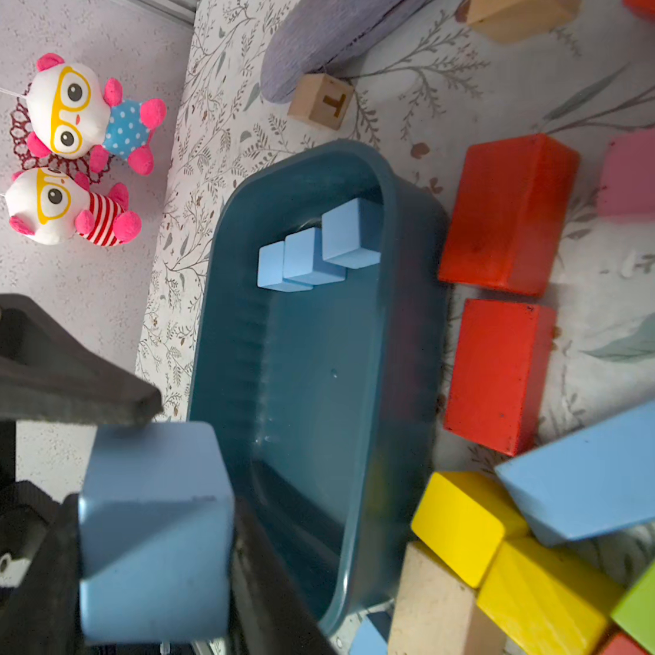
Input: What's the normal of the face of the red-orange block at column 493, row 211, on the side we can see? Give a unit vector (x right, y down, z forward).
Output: (-0.69, -0.11, -0.71)
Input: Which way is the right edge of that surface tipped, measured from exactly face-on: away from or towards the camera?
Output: Towards
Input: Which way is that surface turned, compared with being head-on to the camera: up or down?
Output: Up
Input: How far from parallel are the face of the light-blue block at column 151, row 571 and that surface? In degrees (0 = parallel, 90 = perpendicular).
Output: 74°
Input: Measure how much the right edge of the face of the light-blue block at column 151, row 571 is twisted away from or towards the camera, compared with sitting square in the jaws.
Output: Away by 6°
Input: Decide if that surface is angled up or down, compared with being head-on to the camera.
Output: Down
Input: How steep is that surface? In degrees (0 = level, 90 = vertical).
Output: 75°
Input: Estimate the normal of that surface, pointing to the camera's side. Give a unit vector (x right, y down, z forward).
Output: (0.49, 0.11, -0.87)
